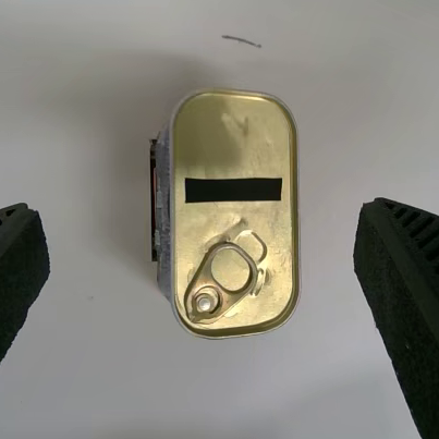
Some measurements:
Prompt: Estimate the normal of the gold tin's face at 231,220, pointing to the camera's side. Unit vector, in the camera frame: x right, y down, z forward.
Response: x=0.32, y=0.03, z=-0.95

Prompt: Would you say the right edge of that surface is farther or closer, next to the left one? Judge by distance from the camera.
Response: Farther

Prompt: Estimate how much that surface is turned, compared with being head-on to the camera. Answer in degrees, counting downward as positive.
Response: 2

